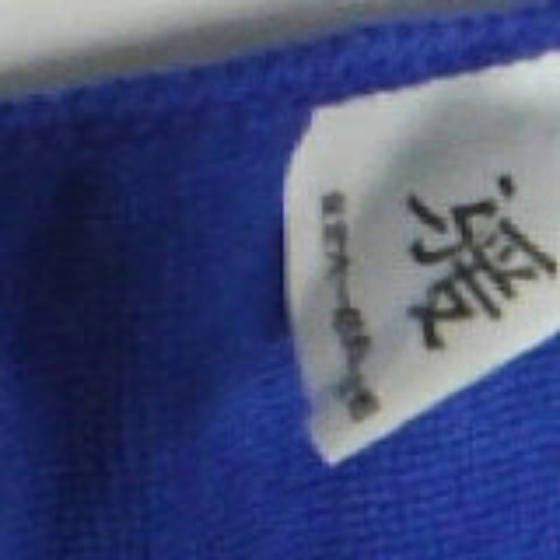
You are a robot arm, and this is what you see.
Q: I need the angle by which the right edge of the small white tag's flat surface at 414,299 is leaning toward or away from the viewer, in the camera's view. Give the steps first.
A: Normal (right, down, forward): [-0.49, -0.45, -0.74]
Result: toward by 30 degrees
